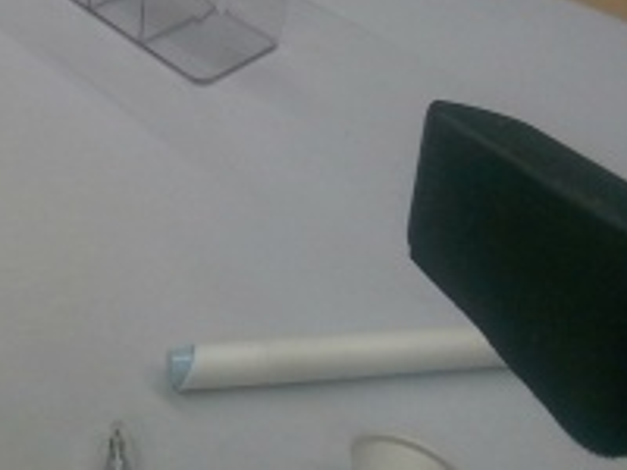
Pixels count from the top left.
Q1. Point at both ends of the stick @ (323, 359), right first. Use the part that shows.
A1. (498, 345) and (167, 371)

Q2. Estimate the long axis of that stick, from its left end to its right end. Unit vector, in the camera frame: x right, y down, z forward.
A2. [0.91, -0.08, 0.41]

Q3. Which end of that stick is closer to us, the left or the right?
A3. the left end

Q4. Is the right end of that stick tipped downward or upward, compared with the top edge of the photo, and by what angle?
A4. 4° upward

